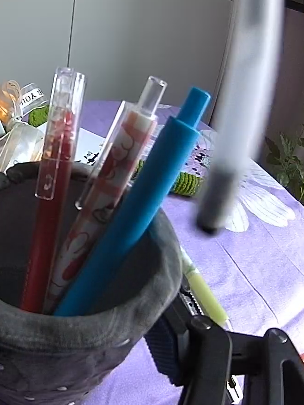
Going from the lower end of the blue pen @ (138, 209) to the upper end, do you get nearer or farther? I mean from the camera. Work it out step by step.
Ends: upper (202, 90); lower (62, 321)
Axis, lower to upper (right, down, forward): (0.51, -0.83, -0.23)
Result: Nearer.

